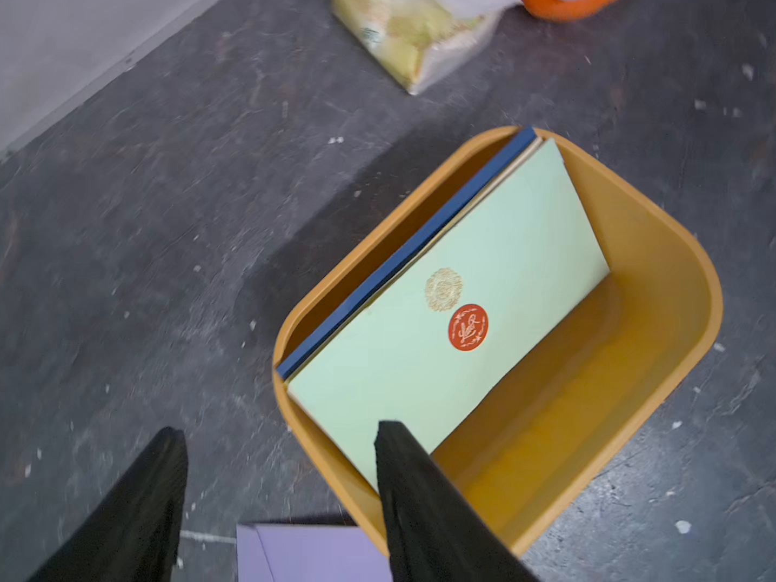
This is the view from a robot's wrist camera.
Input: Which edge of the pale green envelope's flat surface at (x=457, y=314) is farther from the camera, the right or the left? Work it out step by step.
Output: Normal (right, down, forward): (0.48, 0.26, -0.83)
Result: the right edge
